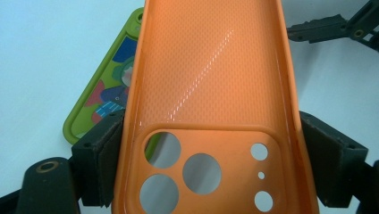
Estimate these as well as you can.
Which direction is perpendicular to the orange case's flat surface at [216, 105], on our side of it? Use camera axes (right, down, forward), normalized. (-0.01, -0.37, -0.93)
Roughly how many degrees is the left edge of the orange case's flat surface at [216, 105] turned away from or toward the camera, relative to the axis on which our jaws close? Away by 1 deg.
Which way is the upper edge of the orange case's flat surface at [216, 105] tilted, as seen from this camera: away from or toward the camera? Away.
